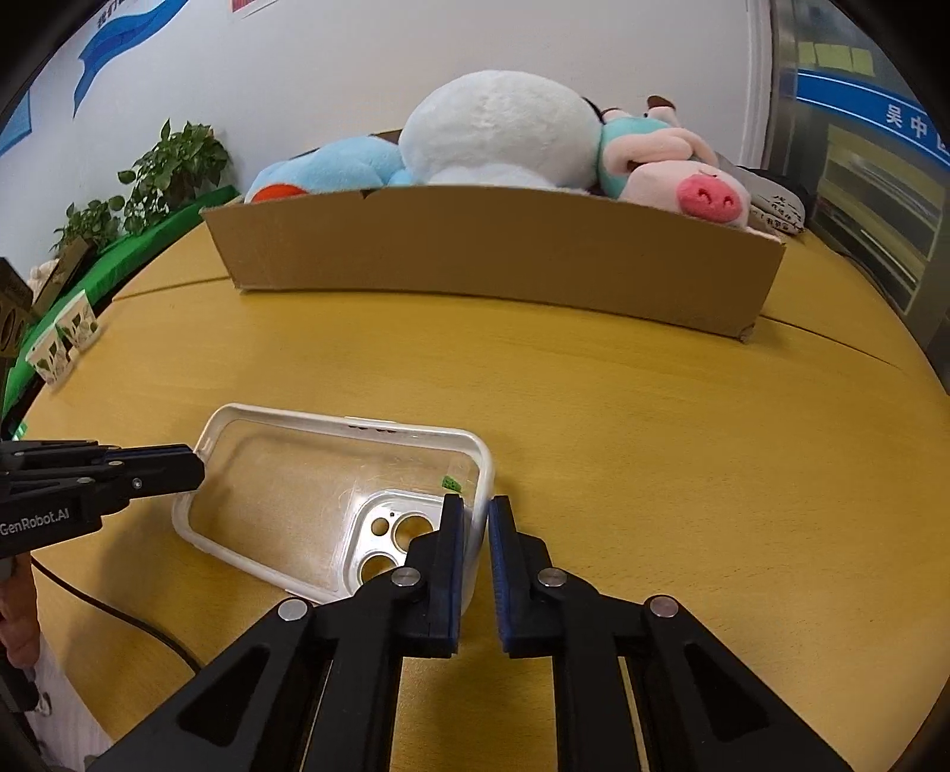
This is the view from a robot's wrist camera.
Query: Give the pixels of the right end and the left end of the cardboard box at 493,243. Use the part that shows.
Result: 776,301 and 203,259
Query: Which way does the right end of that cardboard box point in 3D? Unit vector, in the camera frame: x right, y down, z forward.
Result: x=0.98, y=0.14, z=-0.17
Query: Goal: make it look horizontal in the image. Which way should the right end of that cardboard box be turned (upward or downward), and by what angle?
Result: Turn it 4° upward.
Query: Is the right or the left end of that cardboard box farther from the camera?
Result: The left end.
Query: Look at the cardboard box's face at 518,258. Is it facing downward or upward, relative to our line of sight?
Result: Downward.
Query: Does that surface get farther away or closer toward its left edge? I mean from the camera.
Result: Farther away.
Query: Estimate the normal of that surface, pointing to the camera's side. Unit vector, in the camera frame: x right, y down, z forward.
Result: x=-0.22, y=0.75, z=-0.63
